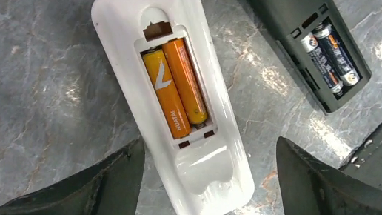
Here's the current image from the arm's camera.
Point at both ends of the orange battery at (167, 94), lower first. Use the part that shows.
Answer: (183, 136) and (150, 50)
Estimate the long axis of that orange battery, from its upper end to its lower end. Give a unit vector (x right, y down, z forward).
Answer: x=0.33, y=0.90, z=0.30
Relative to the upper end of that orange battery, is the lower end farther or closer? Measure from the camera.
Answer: Farther.
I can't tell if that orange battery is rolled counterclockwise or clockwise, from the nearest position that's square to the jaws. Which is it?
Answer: Counterclockwise.
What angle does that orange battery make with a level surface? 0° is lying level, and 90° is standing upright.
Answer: 1°.
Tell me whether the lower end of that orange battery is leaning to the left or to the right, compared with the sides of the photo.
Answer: To the right.
